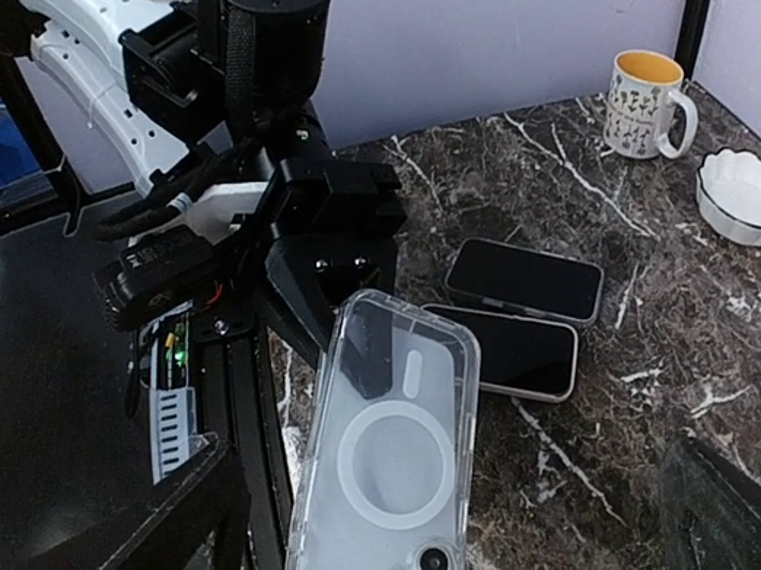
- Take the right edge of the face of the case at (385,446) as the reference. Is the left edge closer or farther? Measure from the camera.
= closer
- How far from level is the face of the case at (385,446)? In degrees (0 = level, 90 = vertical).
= 34°
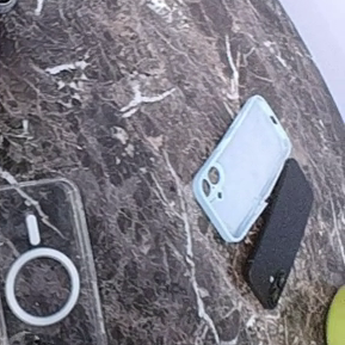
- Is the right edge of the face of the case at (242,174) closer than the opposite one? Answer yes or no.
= no
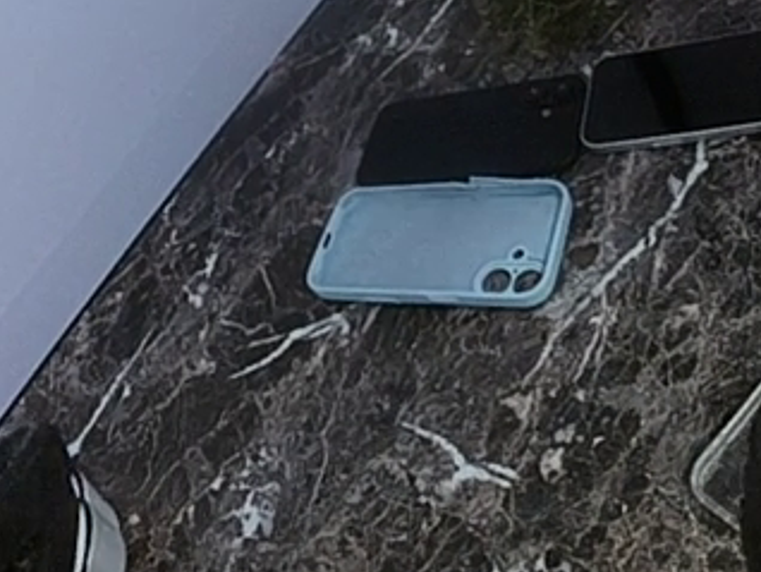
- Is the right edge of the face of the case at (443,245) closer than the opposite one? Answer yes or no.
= yes
